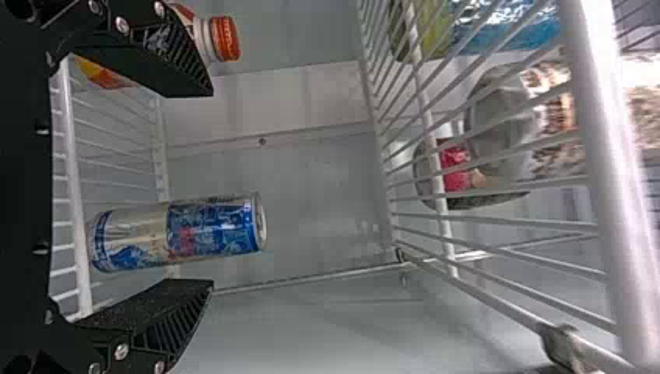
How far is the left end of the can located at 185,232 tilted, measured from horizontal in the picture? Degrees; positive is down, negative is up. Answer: 7
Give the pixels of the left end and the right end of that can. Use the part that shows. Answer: 88,244 and 265,222
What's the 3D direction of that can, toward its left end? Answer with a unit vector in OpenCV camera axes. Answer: (-0.99, 0.12, -0.02)
